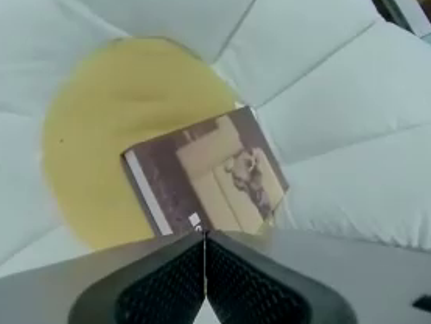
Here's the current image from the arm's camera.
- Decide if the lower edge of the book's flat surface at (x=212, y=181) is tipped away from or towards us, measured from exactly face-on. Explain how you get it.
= Normal (right, down, forward): (0.66, -0.26, -0.70)
Result: Towards.
